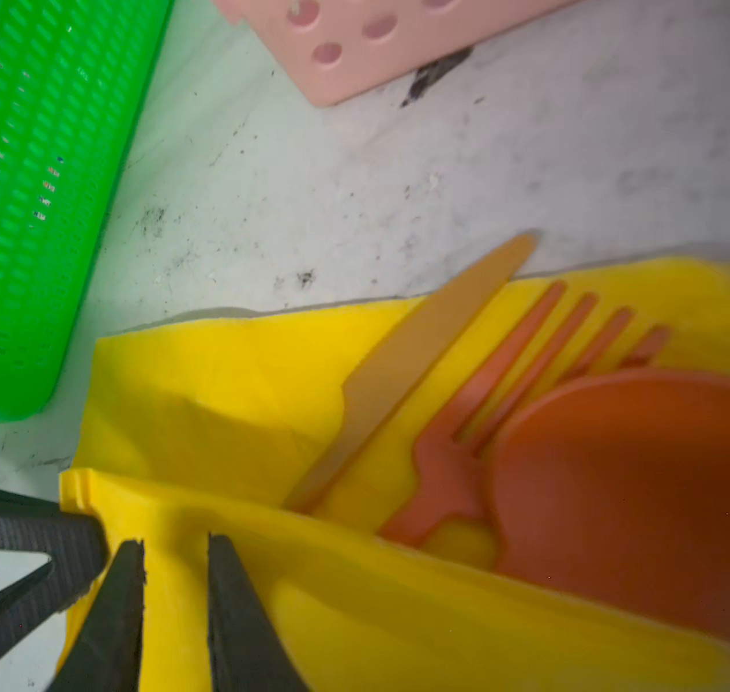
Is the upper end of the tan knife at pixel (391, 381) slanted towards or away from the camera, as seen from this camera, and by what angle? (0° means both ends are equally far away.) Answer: 1° away
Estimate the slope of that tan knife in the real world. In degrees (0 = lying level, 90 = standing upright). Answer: 2°
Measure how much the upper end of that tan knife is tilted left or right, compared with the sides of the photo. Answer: 39° right
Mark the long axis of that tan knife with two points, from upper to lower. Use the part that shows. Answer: (516, 224) and (288, 511)
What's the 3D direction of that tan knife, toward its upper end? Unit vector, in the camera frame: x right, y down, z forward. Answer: x=0.59, y=-0.81, z=0.05
